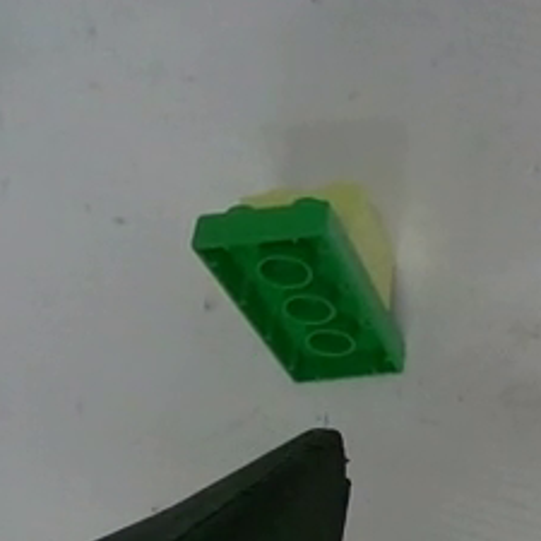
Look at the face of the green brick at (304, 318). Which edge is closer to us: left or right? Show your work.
Normal (right, down, forward): [-0.18, 0.75, -0.63]
Result: Right.

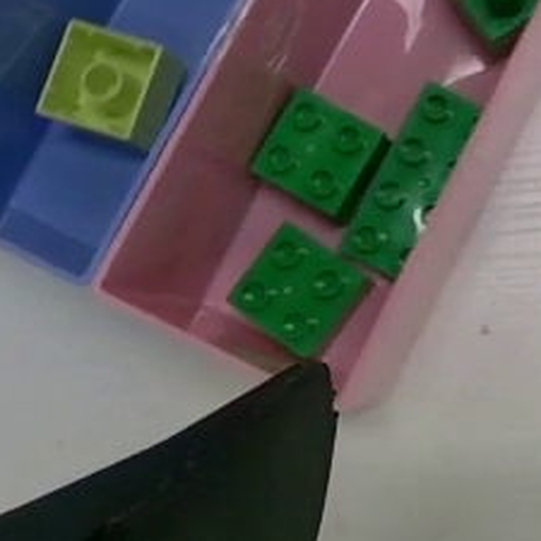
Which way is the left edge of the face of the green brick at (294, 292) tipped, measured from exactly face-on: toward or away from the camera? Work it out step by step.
Normal (right, down, forward): [-0.27, -0.13, -0.95]
Result: Away.

